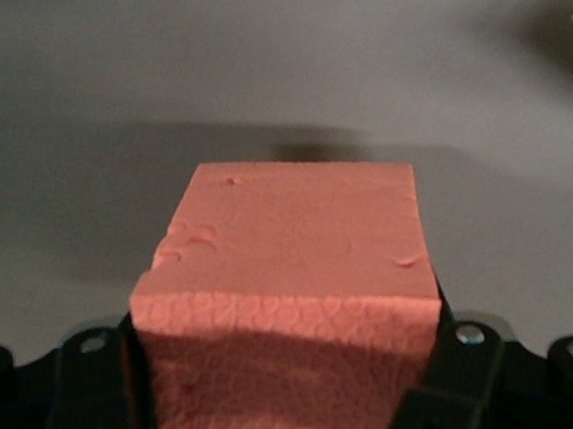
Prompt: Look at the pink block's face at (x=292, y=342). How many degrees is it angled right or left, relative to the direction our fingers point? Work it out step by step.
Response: Normal (right, down, forward): (-0.11, 0.45, -0.89)
Fingers: (0.07, -0.37, 0.93)
Result: 2° left

